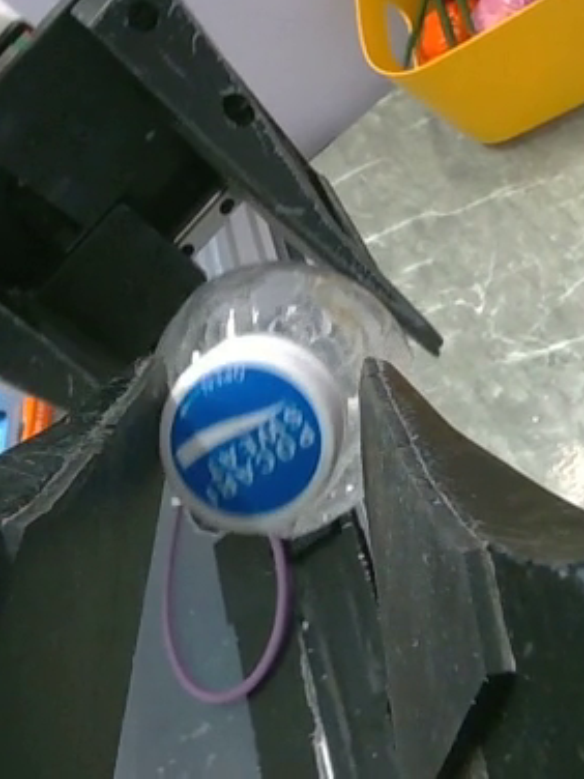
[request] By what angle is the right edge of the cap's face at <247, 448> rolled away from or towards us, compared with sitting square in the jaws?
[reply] Towards by 1 degree.
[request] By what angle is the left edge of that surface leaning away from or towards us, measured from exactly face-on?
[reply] Away by 5 degrees.
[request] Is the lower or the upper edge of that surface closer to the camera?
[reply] Upper.
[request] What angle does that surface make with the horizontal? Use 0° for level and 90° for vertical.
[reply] 56 degrees.
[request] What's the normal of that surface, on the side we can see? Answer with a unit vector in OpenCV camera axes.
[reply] x=-0.02, y=0.29, z=-0.96
